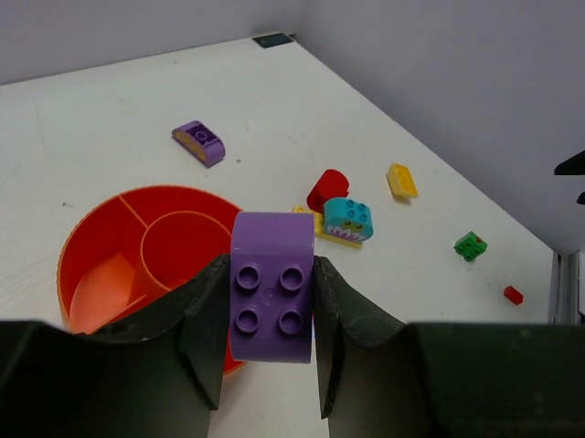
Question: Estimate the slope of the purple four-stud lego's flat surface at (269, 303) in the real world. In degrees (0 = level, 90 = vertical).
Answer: 42°

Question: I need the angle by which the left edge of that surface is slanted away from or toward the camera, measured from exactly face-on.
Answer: away by 4°

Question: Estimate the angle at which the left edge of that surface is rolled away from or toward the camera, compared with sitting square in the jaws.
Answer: away by 1°

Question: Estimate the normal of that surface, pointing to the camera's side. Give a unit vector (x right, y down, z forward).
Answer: (-0.01, -0.07, -1.00)

